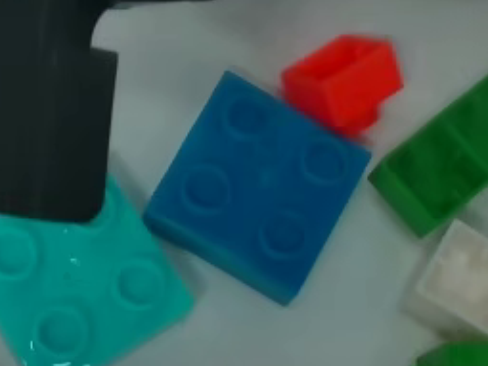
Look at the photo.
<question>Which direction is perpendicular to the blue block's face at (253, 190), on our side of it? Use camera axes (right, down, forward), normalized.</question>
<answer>[0.19, -0.30, -0.93]</answer>
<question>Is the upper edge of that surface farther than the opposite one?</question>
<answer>yes</answer>
